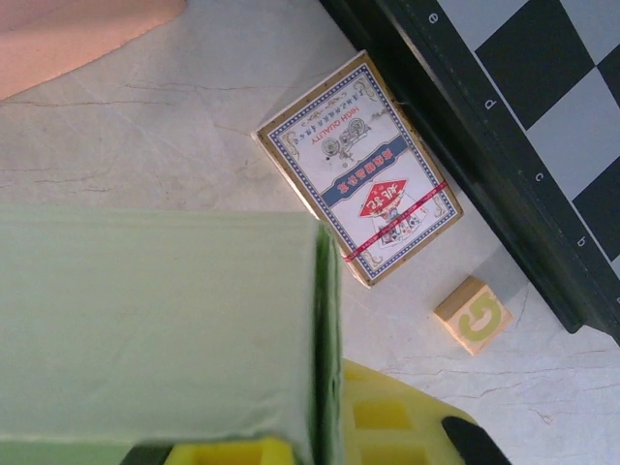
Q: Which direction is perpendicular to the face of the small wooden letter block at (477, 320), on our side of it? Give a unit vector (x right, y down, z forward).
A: [0.18, 0.17, -0.97]
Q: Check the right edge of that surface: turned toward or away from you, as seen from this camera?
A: Away from me.
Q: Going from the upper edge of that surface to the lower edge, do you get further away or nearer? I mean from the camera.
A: Further away.
